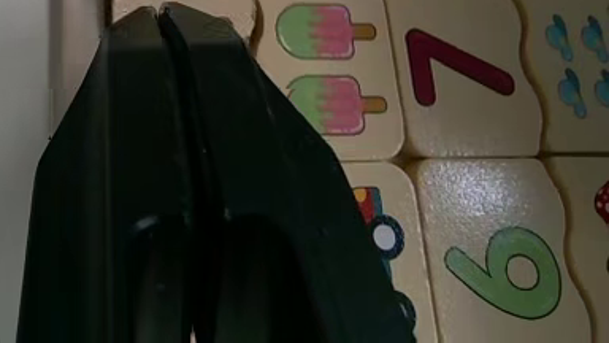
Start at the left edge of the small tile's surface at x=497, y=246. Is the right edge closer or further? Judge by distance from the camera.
Further

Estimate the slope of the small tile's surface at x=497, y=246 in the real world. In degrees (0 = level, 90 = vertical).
4 deg

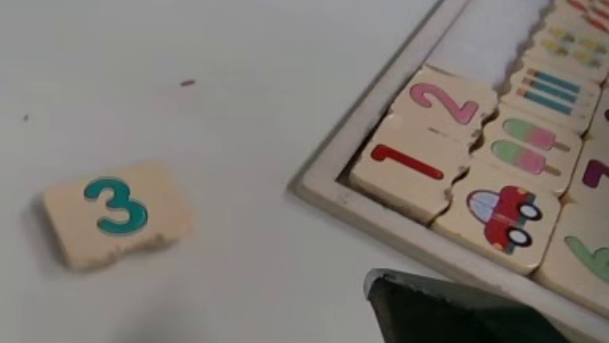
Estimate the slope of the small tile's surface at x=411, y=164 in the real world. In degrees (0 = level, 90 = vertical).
1 deg

